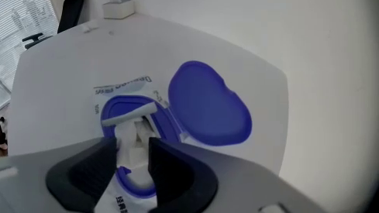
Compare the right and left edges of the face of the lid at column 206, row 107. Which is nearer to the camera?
the left edge
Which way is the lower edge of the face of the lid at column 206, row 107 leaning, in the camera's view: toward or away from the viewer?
toward the viewer
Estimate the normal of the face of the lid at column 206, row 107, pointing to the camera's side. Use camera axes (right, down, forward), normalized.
[0.14, -0.26, -0.95]
